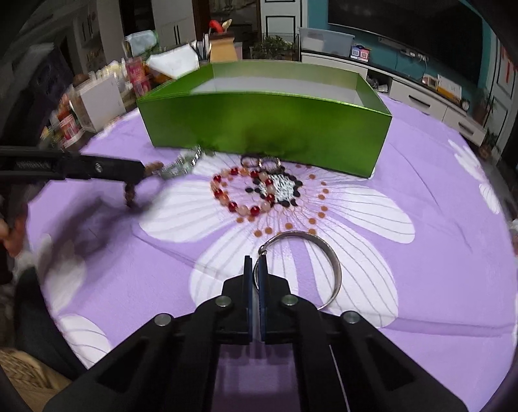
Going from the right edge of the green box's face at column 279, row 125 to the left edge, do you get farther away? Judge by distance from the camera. yes
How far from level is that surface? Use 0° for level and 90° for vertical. 90 deg
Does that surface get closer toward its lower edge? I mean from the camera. no
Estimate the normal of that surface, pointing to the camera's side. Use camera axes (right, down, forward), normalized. [-0.28, 0.75, -0.60]
